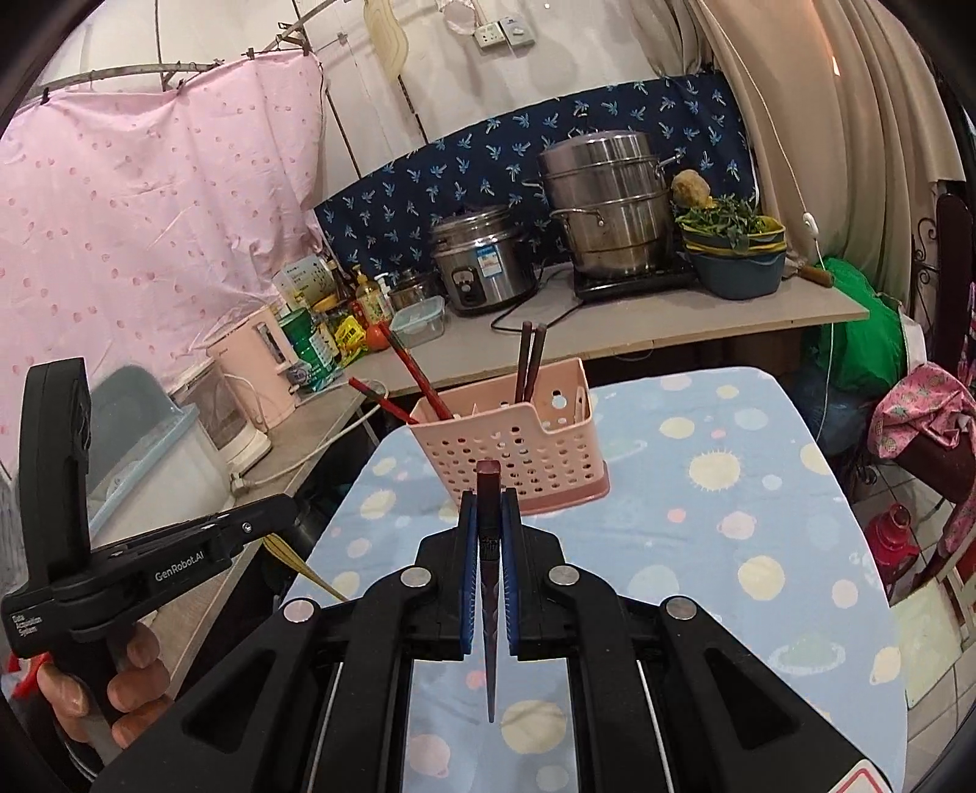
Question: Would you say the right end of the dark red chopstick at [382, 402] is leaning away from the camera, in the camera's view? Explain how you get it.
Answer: Ends: right [416, 425]; left [348, 378]
Axis, left to right (right, down, forward): (0.66, 0.54, 0.53)
Result: yep

